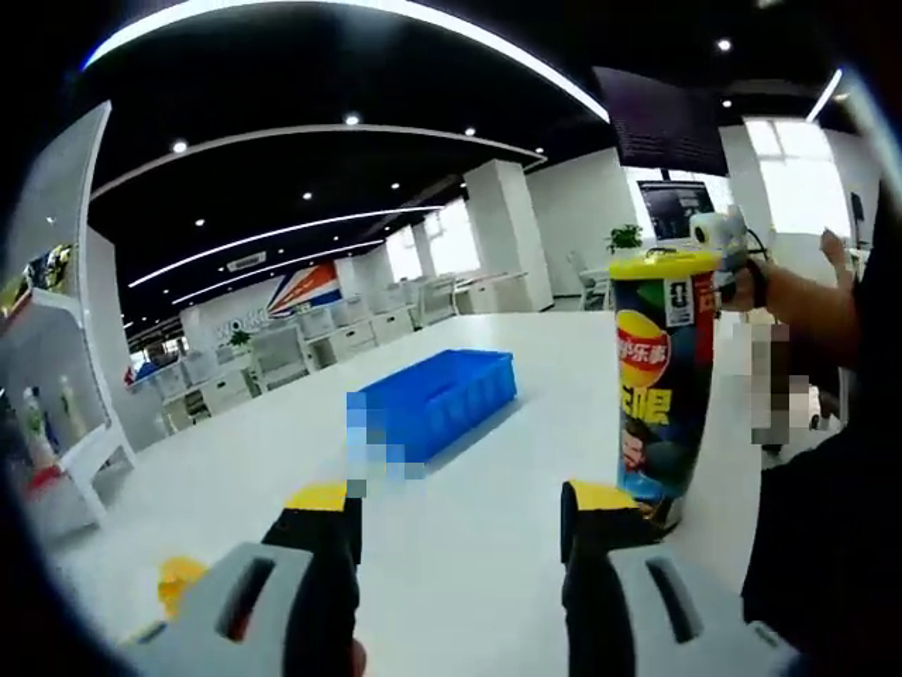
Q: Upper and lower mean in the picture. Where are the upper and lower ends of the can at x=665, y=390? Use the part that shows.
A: x=654, y=252 and x=647, y=526
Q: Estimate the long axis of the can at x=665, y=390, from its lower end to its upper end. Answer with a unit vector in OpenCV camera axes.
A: x=-0.25, y=-0.95, z=-0.20
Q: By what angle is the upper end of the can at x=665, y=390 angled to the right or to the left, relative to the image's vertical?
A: right by 2 deg
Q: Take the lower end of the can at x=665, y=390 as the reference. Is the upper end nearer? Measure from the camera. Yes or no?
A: yes
